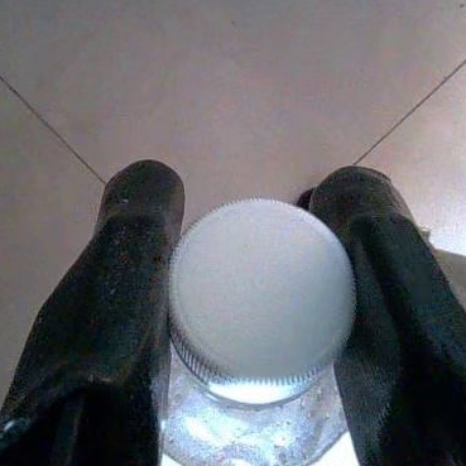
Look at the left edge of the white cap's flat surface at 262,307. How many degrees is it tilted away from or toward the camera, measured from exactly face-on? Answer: toward by 6°
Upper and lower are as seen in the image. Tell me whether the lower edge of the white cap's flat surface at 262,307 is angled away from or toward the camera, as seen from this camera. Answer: toward
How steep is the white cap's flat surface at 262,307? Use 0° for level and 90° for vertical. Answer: 33°
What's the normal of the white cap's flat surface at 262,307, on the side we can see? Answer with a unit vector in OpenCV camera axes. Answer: x=0.05, y=-0.31, z=-0.95
